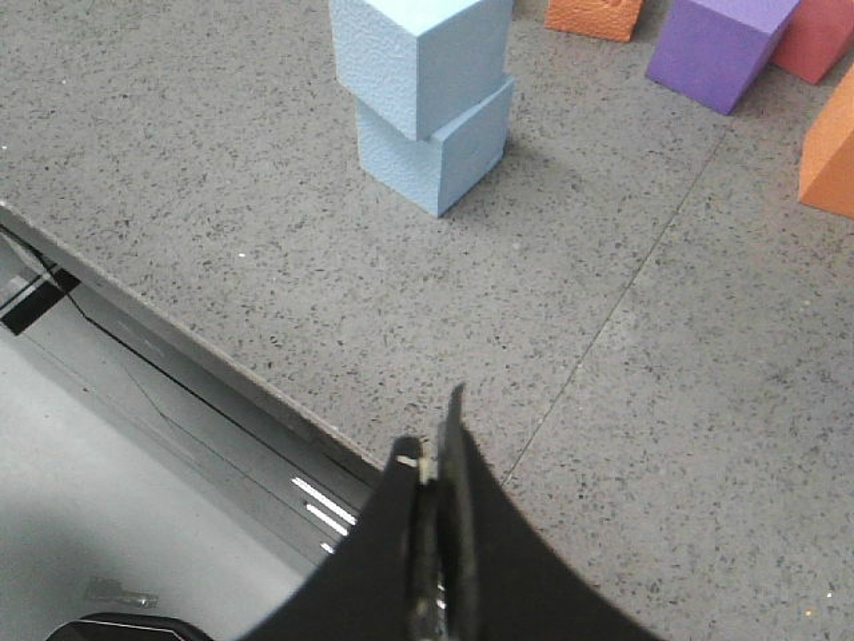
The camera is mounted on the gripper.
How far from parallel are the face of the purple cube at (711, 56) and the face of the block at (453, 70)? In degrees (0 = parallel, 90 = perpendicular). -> 80°.
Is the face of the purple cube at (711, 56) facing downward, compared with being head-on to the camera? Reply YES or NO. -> YES
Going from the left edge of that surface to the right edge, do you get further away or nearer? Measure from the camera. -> Nearer.
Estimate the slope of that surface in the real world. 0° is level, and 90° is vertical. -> 89°.
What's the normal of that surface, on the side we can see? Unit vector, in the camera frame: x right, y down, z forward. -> [-0.61, 0.68, -0.41]
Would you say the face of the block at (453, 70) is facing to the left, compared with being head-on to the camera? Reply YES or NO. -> NO
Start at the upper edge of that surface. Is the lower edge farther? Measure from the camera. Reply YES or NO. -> YES
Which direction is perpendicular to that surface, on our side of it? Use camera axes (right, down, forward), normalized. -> [0.68, 0.64, -0.36]
